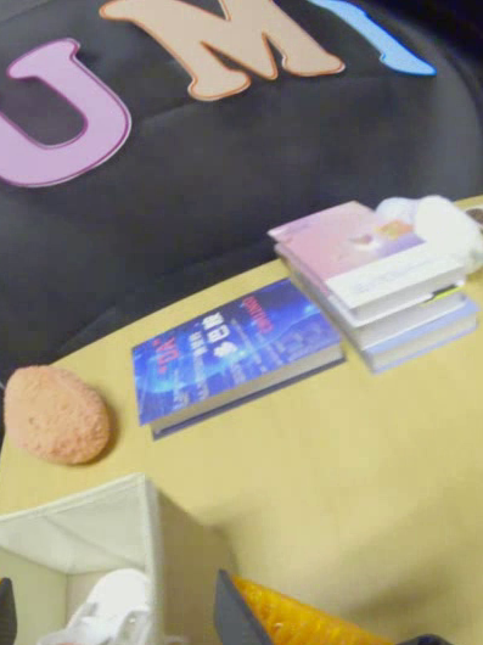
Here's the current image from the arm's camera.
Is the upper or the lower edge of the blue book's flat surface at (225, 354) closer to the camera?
Lower.

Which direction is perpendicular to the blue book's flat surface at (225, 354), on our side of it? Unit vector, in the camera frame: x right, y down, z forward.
[-0.33, -0.73, -0.59]

